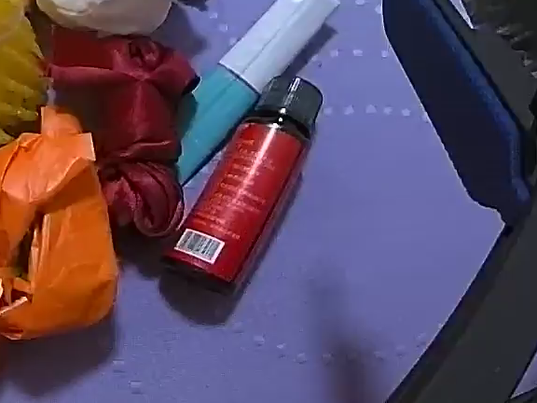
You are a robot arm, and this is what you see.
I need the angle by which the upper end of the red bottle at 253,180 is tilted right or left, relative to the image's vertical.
Right by 27 degrees
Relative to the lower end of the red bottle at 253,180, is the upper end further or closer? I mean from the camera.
Further
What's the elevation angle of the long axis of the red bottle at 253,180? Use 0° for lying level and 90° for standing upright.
3 degrees
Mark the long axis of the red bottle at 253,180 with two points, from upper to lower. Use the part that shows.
301,78 and 199,278
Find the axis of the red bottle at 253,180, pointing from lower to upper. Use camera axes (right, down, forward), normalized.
[0.38, -0.88, 0.30]
